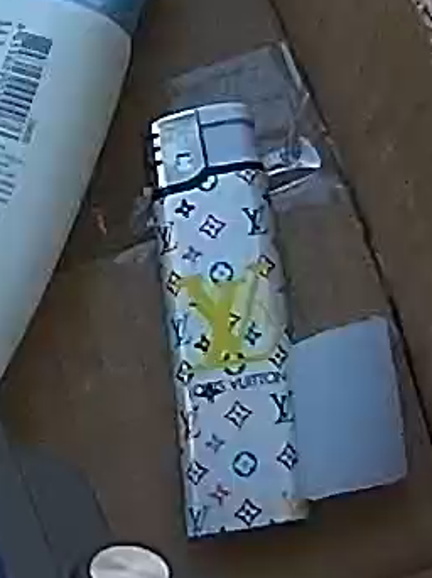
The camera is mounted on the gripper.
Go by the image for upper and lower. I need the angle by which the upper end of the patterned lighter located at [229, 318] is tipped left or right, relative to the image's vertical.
6° left.
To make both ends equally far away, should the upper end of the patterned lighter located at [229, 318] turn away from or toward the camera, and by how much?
Turn it 12° toward the camera.
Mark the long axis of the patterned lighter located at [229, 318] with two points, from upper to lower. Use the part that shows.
[200, 106] and [245, 531]
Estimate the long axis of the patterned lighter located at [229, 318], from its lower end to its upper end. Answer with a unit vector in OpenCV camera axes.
x=-0.13, y=-0.96, z=0.24
